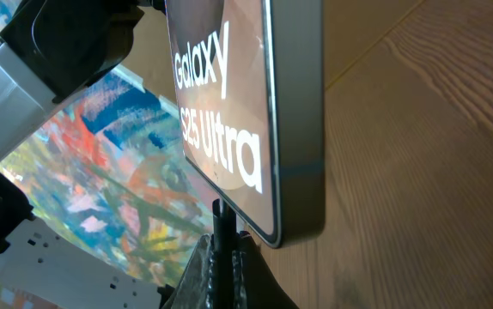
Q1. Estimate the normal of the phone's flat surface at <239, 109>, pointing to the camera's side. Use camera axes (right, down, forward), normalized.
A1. (-0.91, 0.15, -0.39)

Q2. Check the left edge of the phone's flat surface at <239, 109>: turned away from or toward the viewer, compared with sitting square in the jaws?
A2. Away from the viewer.

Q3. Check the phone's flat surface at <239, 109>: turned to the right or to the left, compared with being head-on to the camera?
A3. To the left.

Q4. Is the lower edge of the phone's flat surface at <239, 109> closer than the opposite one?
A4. No.

